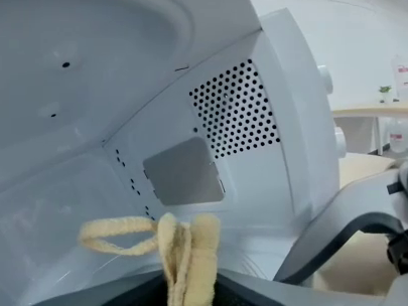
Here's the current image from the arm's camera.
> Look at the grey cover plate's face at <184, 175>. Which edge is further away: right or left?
left
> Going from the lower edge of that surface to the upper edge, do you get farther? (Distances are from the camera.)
no
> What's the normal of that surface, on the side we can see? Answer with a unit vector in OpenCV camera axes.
(-0.47, 0.26, -0.84)
